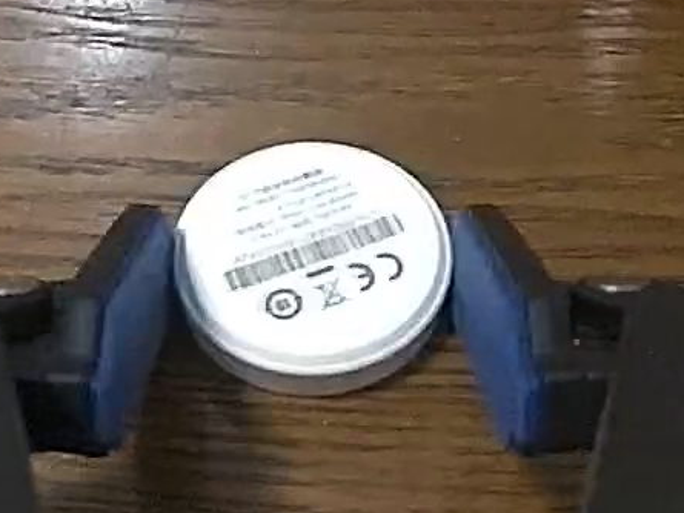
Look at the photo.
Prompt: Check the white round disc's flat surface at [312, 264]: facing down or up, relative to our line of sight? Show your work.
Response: Normal (right, down, forward): x=-0.01, y=-0.54, z=-0.84
Result: Up

